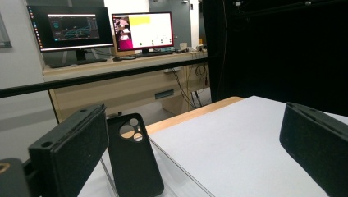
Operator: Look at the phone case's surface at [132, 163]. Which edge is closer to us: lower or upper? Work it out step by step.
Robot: Normal (right, down, forward): x=0.19, y=-0.57, z=-0.80
Result: the lower edge
